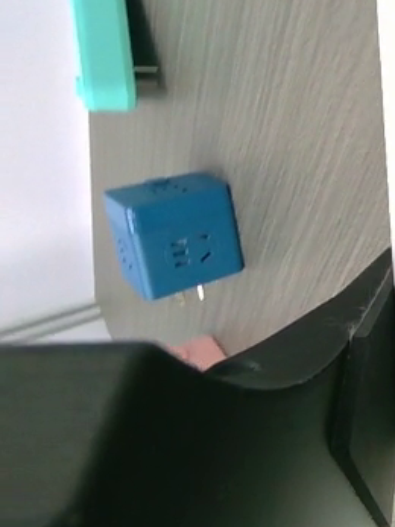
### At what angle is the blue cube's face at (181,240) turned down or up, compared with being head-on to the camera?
16 degrees down.

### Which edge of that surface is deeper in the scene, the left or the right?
Right.

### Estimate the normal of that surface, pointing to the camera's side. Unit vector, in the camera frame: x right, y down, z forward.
x=0.27, y=0.30, z=-0.91

